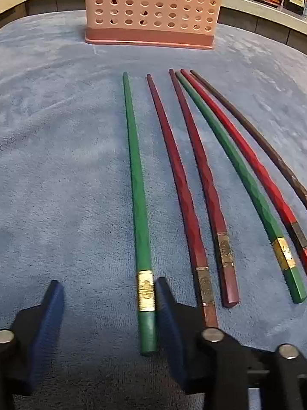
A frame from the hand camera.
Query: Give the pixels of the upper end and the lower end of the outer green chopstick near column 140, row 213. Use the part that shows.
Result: column 124, row 72 and column 148, row 354
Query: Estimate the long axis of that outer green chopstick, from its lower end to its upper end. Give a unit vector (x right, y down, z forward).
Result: x=-0.10, y=-0.81, z=0.58
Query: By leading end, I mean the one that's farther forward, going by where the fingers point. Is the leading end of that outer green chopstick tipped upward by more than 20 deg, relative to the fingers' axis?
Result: Yes.
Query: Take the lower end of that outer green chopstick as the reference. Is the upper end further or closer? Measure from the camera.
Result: Further.
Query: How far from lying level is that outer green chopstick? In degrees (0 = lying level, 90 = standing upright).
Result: 0 deg.
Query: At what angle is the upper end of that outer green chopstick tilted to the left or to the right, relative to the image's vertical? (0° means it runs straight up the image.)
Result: Left by 5 deg.
